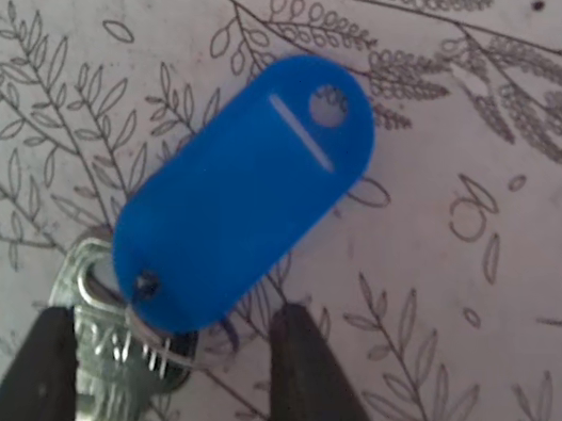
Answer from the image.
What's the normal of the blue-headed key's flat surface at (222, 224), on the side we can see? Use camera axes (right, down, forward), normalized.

(0.11, 0.22, -0.97)

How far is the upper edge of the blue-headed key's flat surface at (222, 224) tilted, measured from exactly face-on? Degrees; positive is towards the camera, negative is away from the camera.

14

